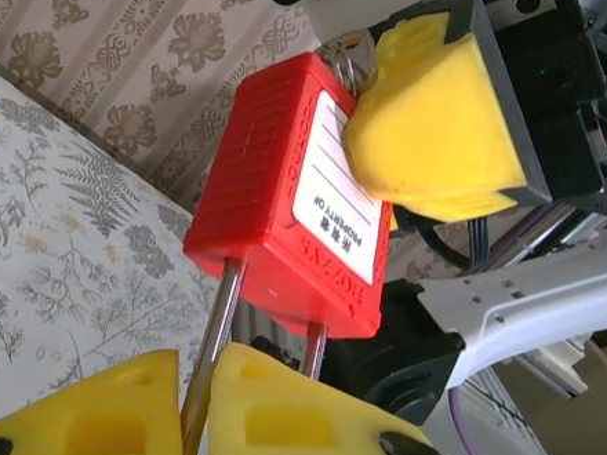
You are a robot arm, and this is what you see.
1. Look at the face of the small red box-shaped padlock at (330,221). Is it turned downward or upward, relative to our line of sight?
up
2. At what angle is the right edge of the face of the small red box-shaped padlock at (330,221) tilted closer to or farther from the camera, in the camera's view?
57 degrees farther
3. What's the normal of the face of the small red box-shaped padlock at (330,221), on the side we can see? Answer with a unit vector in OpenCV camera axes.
(0.81, -0.14, -0.58)
